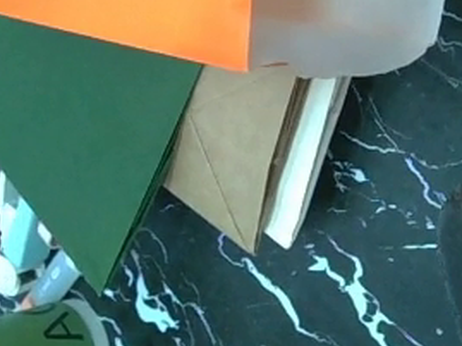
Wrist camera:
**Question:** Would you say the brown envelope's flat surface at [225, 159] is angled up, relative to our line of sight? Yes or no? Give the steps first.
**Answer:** Normal (right, down, forward): x=-0.68, y=0.34, z=-0.65
Result: No.

